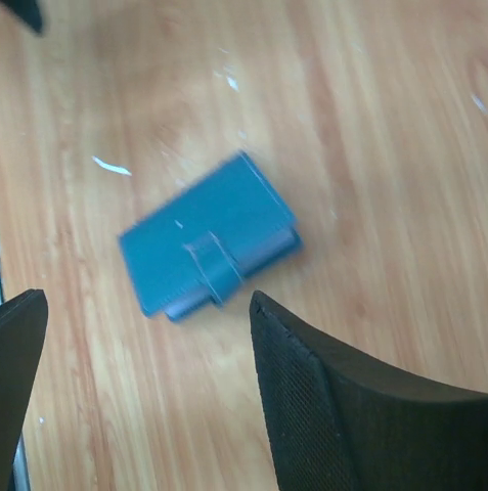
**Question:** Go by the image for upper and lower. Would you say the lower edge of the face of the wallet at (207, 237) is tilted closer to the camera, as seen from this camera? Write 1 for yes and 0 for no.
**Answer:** 1

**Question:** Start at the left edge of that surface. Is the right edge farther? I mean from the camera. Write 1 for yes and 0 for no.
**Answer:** 0

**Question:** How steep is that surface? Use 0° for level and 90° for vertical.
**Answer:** 28 degrees

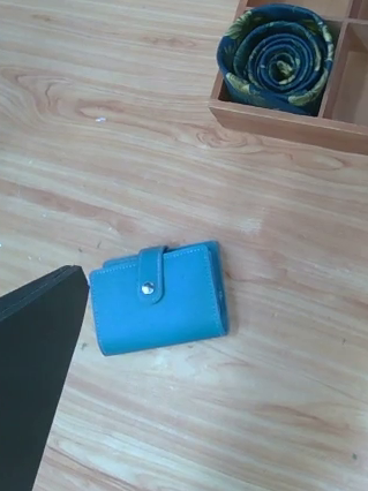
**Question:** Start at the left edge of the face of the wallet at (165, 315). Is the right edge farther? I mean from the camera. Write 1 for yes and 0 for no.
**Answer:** 0

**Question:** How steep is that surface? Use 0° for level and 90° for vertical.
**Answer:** 1 degree

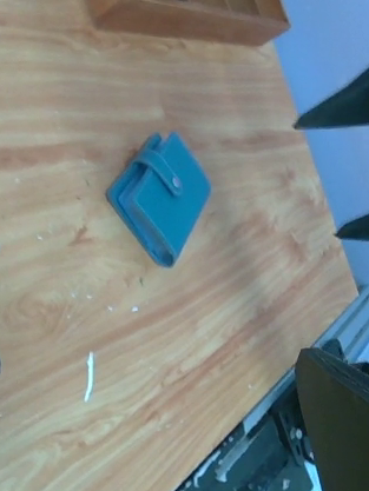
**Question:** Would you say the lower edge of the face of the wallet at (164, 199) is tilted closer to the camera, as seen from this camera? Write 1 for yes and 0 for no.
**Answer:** 1

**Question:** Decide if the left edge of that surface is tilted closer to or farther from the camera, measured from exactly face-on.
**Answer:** closer

